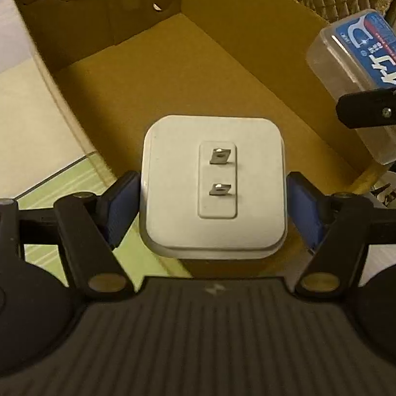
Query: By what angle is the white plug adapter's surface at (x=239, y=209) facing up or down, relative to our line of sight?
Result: up by 17°
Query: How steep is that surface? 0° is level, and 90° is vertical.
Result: 4°
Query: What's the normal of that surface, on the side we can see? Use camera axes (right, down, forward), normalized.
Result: [-0.01, -0.32, -0.95]
